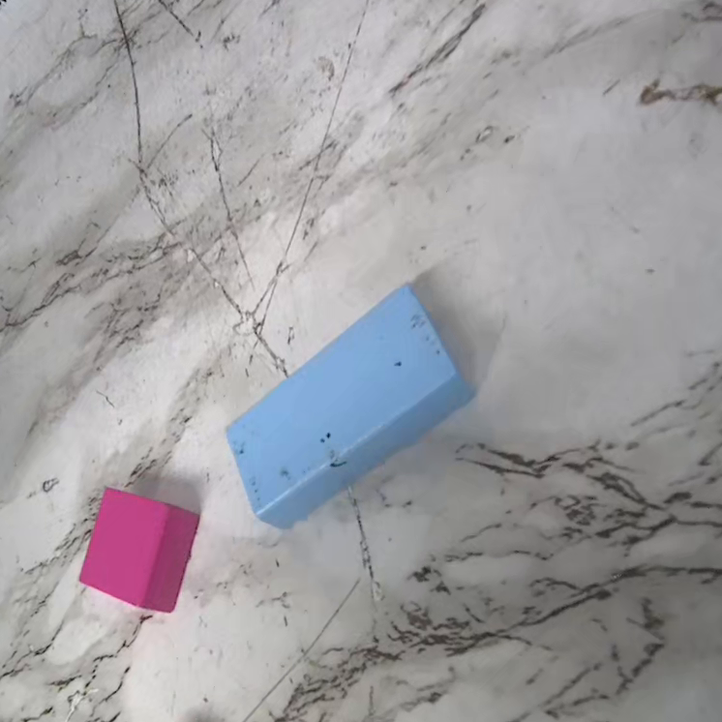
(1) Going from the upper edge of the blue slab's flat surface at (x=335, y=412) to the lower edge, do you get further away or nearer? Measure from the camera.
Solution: nearer
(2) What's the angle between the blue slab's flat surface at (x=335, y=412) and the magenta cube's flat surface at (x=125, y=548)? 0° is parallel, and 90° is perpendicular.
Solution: 1 degree
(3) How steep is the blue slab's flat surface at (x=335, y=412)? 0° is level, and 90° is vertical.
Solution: 0 degrees
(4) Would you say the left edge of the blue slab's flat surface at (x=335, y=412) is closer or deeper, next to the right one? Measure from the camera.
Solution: deeper
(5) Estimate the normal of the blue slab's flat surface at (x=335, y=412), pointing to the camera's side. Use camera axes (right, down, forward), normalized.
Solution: (-0.45, -0.40, -0.80)
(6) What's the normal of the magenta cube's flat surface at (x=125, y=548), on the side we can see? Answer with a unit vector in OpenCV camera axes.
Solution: (-0.44, -0.40, -0.81)
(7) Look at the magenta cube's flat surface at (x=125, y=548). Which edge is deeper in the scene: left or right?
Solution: the left edge
